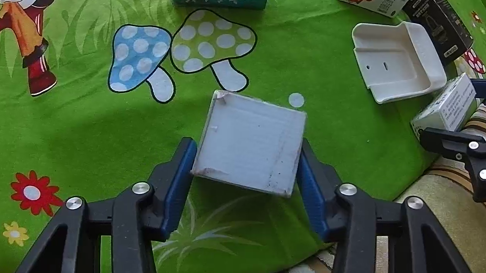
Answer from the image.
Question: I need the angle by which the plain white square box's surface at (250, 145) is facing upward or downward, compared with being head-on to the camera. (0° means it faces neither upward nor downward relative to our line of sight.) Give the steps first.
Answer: Normal (right, down, forward): x=0.18, y=-0.20, z=-0.96
Result: 9° up.

